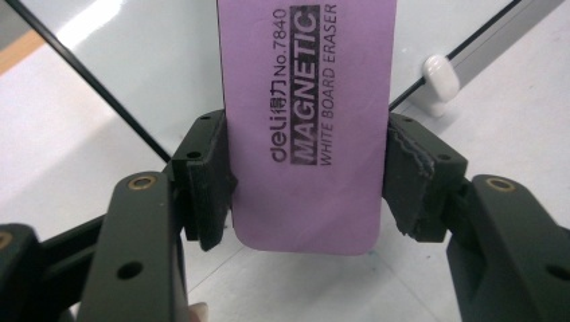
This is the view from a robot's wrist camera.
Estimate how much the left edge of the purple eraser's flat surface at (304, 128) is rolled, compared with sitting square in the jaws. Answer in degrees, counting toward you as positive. -6
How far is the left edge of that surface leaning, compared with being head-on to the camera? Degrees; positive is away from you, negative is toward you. 2
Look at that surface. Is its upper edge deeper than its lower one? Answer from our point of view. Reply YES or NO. NO
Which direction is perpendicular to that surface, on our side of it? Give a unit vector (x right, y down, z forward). (-0.10, 0.26, -0.96)
